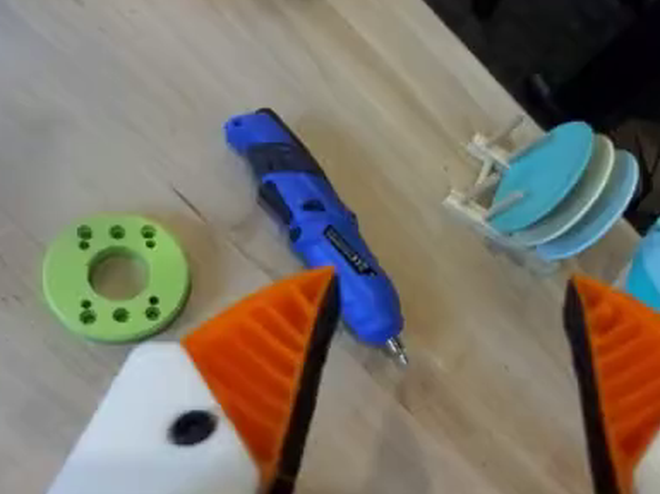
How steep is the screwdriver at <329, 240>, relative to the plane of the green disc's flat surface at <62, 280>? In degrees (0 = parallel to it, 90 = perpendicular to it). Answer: 2°.
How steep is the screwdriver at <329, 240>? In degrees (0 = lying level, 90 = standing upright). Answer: 3°.
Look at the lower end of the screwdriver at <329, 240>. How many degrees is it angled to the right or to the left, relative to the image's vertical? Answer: 34° right.
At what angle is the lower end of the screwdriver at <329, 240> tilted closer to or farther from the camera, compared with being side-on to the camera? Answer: 11° closer.
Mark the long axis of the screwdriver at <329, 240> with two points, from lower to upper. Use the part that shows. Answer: <410, 360> and <243, 111>
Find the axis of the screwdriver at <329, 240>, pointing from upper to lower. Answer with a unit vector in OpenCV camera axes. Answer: [0.54, 0.82, -0.17]
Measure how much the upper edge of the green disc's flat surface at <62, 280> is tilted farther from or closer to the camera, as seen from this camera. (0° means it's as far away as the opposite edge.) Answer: 16° farther.
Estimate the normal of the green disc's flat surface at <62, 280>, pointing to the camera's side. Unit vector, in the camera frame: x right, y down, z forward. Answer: [0.27, -0.32, -0.91]
